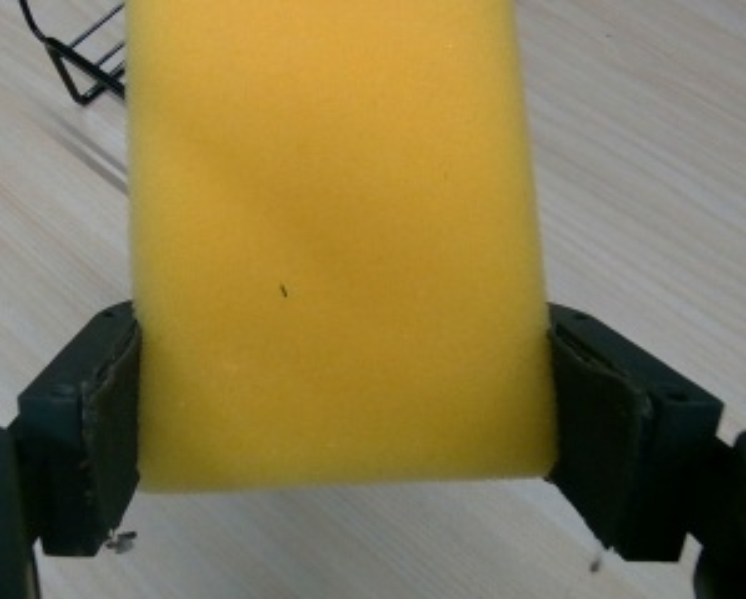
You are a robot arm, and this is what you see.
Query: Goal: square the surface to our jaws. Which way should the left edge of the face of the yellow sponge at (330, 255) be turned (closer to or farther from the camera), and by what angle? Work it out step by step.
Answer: Normal (right, down, forward): x=0.15, y=-0.07, z=-0.99
Line between the fingertips: x=0.99, y=0.01, z=0.16
Result: Turn it 1° closer to the camera.
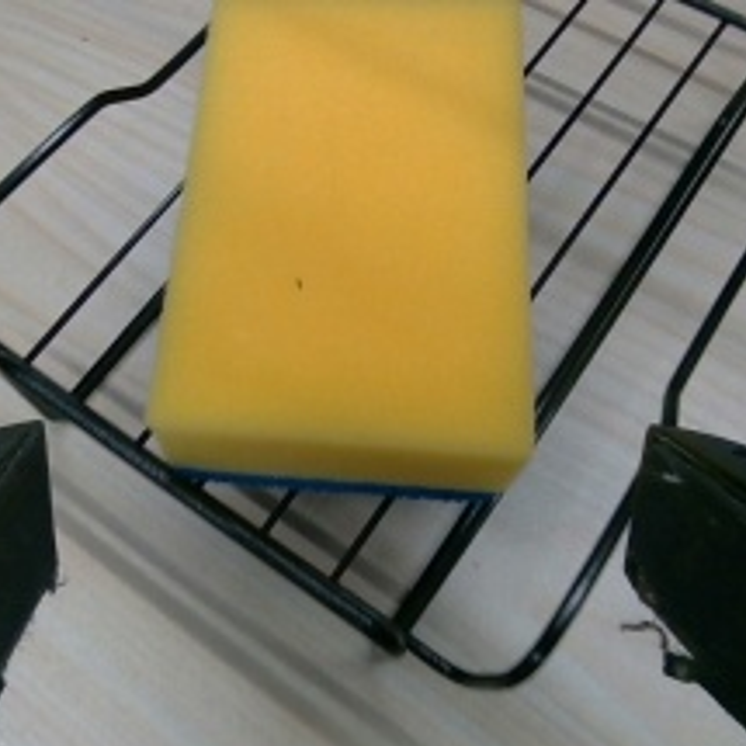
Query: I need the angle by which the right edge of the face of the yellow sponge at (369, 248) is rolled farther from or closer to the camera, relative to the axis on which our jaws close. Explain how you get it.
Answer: Normal (right, down, forward): x=0.10, y=-0.39, z=-0.92
Line between the fingertips: x=0.99, y=0.01, z=0.14
Result: 2° closer.
